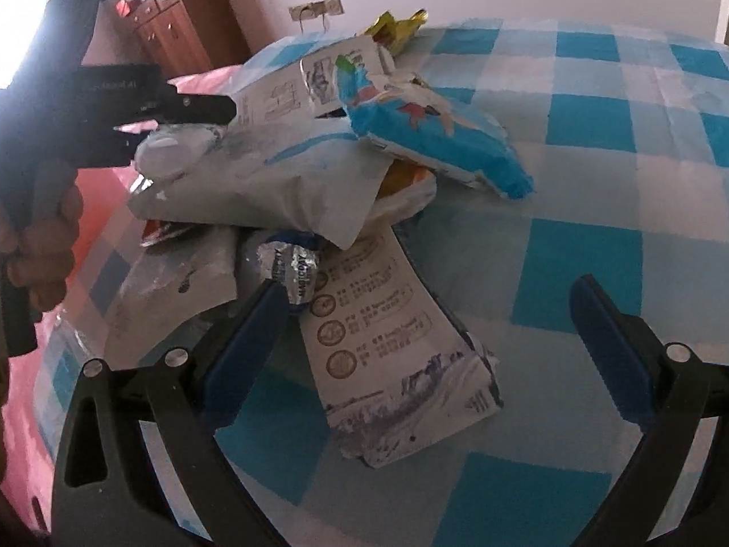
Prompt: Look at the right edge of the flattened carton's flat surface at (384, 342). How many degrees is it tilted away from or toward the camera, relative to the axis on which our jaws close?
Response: 16° toward

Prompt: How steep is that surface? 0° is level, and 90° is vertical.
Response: 5°

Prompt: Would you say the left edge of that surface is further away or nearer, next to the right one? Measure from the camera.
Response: further away

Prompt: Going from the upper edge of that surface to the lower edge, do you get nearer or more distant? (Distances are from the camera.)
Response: nearer

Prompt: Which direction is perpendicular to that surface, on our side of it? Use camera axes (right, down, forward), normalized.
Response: (-0.41, -0.49, -0.77)

